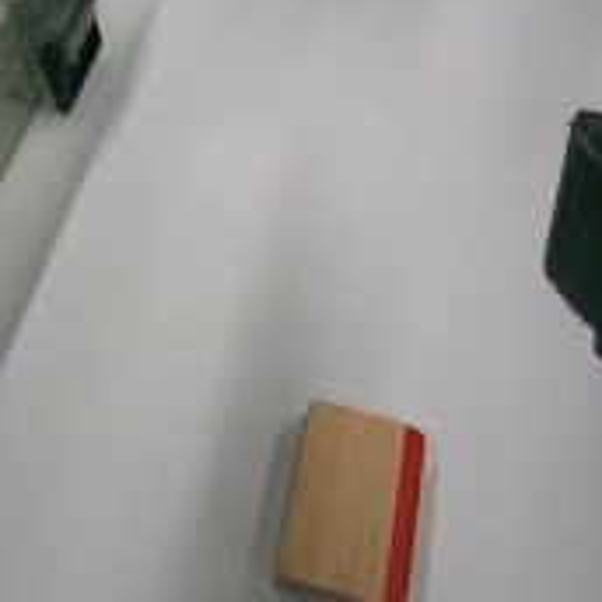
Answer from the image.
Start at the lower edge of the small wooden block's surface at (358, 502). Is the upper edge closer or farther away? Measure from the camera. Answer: farther away
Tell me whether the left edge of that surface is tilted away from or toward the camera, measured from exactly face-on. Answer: toward the camera
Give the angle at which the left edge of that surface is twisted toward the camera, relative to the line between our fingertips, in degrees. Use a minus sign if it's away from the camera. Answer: 3
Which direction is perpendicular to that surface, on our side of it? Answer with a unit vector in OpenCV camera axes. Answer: [0.15, -0.41, -0.90]
